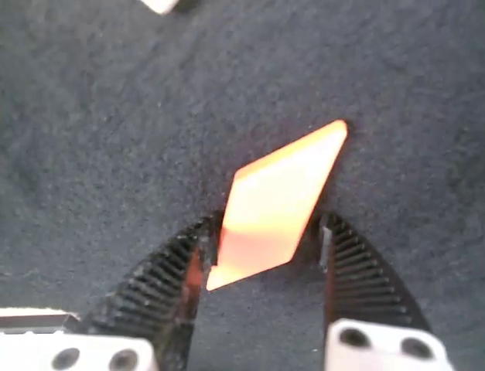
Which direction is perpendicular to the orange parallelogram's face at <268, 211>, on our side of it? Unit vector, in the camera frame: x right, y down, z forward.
(-0.06, 0.54, -0.84)
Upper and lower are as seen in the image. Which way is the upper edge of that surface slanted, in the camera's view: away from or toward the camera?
toward the camera
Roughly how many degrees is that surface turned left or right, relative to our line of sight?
0 degrees
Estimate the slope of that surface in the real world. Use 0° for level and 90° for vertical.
1 degree
